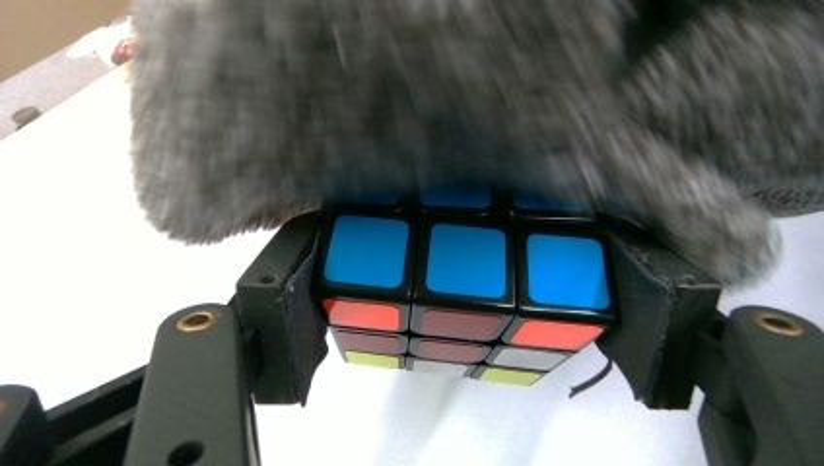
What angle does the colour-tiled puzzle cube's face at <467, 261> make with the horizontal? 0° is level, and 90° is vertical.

14 deg

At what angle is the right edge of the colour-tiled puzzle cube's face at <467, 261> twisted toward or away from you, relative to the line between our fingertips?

3 deg toward me

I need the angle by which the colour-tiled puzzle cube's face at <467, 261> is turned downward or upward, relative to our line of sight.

21 deg upward

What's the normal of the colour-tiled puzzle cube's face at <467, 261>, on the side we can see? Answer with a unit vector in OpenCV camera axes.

x=-0.05, y=-0.42, z=-0.91

